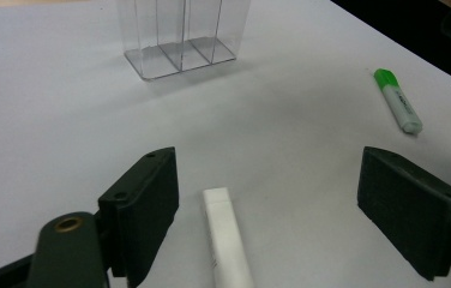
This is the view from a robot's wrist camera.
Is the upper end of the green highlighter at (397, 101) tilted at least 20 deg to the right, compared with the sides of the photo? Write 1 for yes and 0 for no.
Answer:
0
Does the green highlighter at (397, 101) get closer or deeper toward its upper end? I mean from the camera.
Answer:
deeper
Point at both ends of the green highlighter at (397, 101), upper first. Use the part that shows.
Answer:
(379, 68) and (415, 134)
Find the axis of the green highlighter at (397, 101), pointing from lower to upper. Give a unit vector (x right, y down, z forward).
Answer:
[0.06, -0.76, 0.64]
